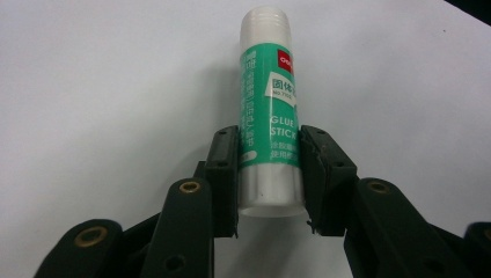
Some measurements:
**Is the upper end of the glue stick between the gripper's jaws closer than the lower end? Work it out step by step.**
Ends: upper [265, 6]; lower [271, 216]
Axis, lower to upper (right, down, forward): (0.01, -0.93, 0.36)
Result: No.

